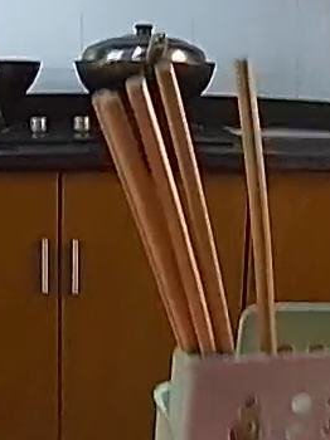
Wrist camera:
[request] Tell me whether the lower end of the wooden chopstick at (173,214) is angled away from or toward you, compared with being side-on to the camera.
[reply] away from me
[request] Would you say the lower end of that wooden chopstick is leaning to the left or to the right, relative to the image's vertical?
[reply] to the right
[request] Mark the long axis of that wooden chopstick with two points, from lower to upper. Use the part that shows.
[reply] (208,352) and (134,77)
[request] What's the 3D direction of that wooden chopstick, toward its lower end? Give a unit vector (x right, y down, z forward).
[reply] (0.23, 0.83, 0.51)
